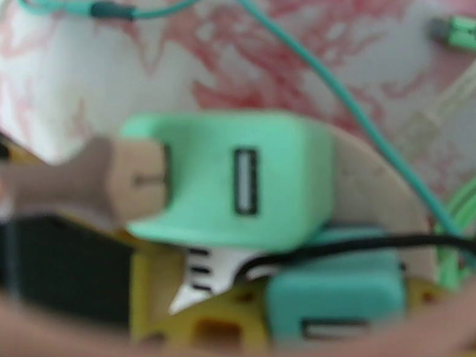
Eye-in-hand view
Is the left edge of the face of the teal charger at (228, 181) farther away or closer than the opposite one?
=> Farther away
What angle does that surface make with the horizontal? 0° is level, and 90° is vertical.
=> 5 degrees
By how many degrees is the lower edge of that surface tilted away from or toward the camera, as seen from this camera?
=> 1 degree away from the camera
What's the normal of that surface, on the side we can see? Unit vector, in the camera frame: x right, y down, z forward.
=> (-0.34, 0.01, -0.94)
